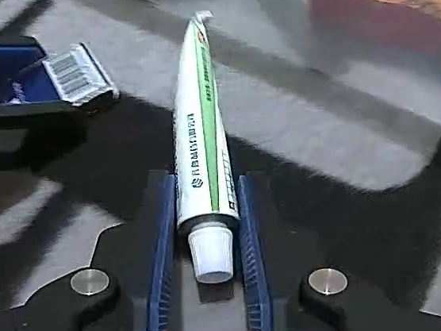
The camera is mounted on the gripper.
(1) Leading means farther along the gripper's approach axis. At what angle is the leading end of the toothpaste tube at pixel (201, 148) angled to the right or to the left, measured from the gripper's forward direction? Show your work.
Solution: Ends: upper (189, 12); lower (213, 283)
Axis, lower to upper (right, down, forward): (-0.10, -0.85, 0.51)
Fingers: (-0.04, -0.44, 0.90)
Result: 5° to the left
